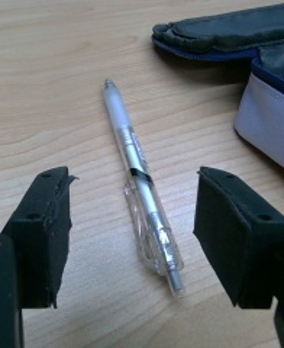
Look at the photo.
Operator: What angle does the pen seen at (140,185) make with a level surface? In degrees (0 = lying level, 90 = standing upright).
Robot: 0°
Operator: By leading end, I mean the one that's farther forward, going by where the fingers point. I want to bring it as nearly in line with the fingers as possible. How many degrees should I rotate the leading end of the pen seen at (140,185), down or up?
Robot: Turn it 33° down
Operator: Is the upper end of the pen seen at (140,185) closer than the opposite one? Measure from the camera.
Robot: No
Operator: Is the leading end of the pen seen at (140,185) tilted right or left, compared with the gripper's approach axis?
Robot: Left
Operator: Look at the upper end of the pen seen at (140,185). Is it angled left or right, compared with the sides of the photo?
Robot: Left
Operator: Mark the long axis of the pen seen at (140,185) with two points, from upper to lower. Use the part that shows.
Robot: (108,78) and (173,298)
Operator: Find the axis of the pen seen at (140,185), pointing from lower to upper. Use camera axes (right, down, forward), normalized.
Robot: x=-0.24, y=-0.78, z=0.58
